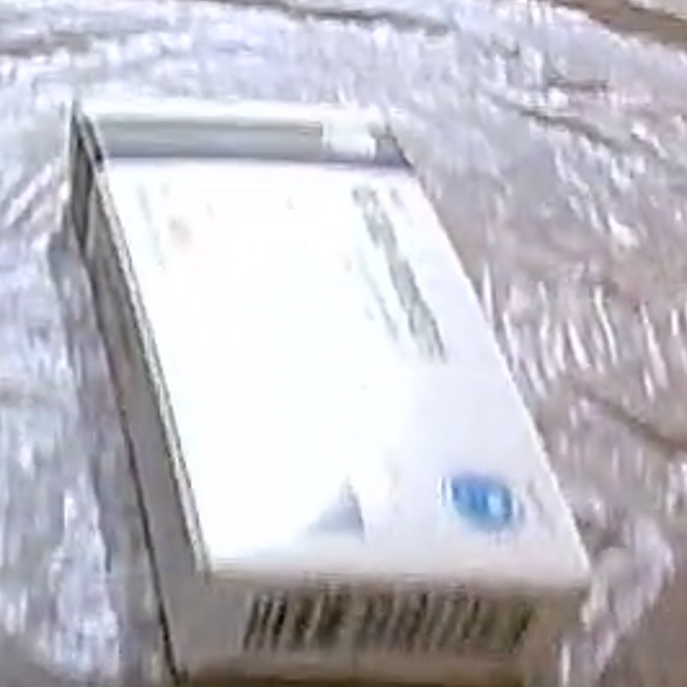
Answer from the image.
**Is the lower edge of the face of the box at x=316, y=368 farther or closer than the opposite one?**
closer

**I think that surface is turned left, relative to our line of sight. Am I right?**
no

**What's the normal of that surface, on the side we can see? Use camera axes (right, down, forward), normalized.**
(0.20, -0.77, -0.60)

